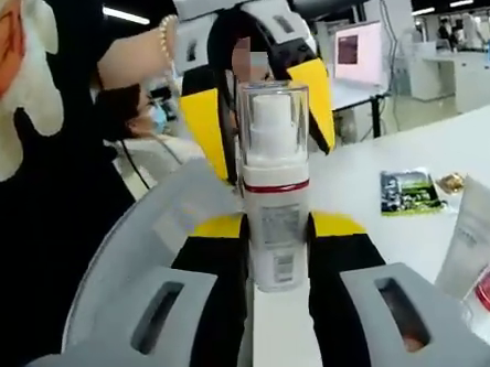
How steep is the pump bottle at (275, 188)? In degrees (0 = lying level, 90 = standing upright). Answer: 78°
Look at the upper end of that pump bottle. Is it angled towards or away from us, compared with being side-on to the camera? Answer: Towards
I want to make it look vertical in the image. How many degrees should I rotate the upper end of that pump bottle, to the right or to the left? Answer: Turn it 1° right
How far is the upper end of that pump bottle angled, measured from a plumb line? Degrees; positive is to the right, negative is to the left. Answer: 11
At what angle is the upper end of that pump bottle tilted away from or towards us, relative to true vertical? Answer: 5° away
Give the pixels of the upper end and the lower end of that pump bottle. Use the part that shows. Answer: (274, 81) and (277, 292)
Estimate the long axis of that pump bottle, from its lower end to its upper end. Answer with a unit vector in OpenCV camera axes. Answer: (-0.05, -0.91, -0.41)
